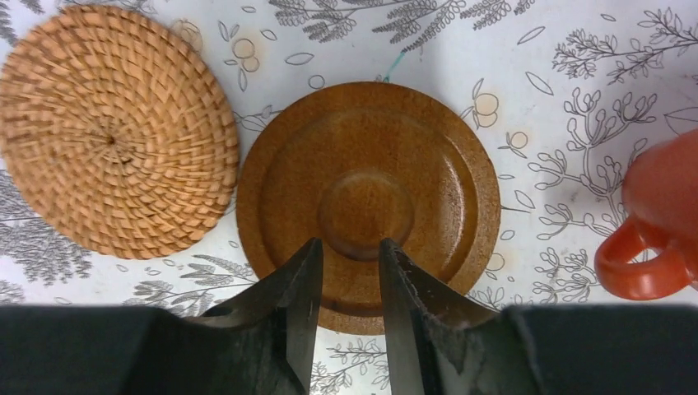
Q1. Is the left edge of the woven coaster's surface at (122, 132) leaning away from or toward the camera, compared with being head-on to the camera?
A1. Away.

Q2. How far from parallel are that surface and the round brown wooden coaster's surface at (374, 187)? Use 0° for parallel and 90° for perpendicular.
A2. 1 degree.

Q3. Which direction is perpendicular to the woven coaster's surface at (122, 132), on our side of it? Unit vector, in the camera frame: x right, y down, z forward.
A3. x=-0.08, y=0.25, z=-0.97

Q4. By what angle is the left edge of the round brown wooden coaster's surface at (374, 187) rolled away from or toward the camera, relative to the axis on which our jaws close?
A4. Away by 5 degrees.

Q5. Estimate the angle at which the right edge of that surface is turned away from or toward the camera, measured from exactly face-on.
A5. Toward by 2 degrees.

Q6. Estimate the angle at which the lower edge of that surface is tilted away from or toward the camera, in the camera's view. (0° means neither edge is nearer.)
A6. Away by 14 degrees.

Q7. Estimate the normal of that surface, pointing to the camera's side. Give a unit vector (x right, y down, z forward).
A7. x=-0.10, y=0.26, z=-0.96

